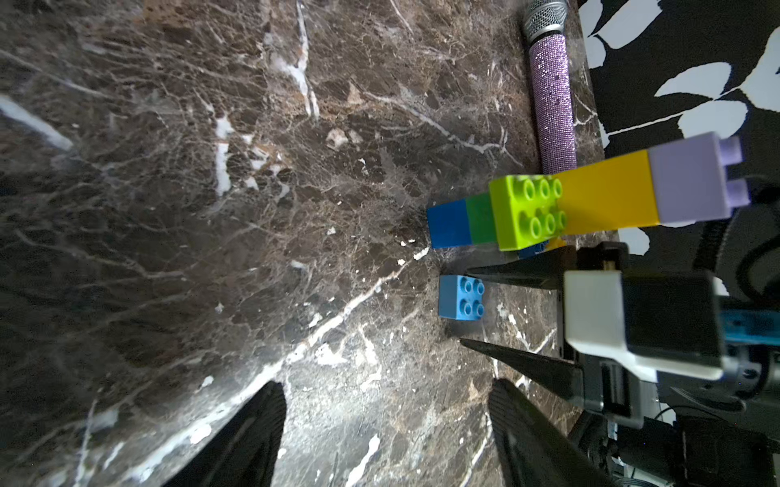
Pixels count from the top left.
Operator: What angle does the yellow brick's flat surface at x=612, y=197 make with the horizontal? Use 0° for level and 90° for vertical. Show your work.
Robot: Normal (right, down, forward): x=-0.74, y=0.11, z=-0.66
Up: x=0.61, y=-0.09, z=-0.78
Result: 87 deg
